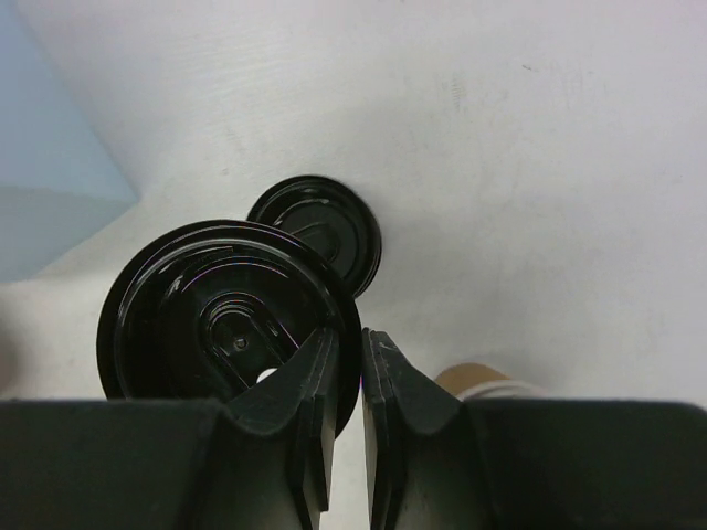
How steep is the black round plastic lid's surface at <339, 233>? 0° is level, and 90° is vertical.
4 degrees
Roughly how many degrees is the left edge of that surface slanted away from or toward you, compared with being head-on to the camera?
5 degrees away from me
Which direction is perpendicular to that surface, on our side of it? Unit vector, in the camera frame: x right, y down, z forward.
[-0.06, 0.06, -1.00]
